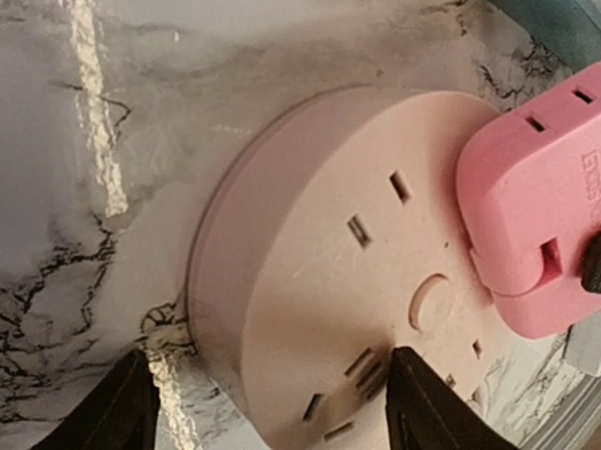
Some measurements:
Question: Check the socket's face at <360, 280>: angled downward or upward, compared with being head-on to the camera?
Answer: Down

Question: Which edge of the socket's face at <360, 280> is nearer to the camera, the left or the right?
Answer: Left

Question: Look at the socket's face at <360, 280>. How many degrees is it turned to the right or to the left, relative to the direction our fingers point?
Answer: 29° right

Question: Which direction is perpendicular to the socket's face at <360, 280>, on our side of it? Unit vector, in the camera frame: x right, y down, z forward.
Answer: (0.52, 0.26, -0.82)

